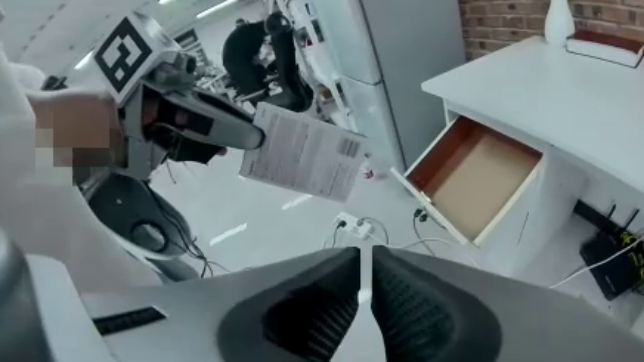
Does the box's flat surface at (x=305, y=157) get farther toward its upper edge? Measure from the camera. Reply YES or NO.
NO
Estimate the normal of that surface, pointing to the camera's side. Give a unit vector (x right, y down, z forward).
x=0.06, y=0.38, z=-0.92
